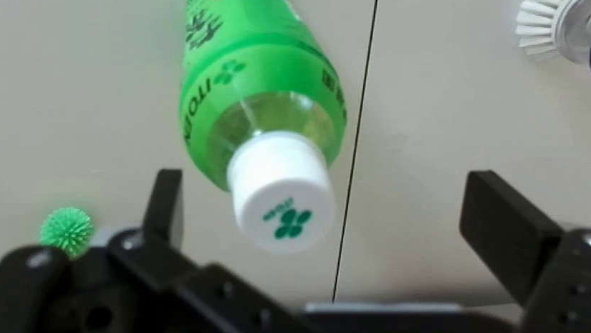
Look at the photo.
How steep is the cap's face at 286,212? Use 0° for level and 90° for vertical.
4 degrees.
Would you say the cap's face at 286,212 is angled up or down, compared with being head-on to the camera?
Down.
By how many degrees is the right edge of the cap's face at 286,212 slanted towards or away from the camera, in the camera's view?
Away from the camera by 12 degrees.
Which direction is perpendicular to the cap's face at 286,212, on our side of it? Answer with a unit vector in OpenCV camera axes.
(0.17, 0.58, -0.80)
